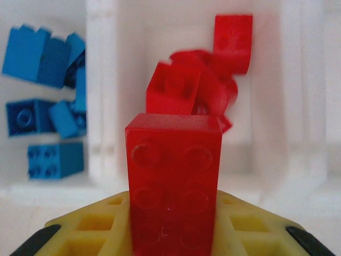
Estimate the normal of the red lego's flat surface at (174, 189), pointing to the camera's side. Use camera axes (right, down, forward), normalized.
[-0.07, 0.29, -0.95]

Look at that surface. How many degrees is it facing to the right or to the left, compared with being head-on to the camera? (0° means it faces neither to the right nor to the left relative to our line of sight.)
3 degrees left

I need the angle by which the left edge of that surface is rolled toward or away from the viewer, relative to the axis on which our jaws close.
3 degrees away

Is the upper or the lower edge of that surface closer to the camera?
upper

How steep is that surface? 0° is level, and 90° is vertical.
18 degrees

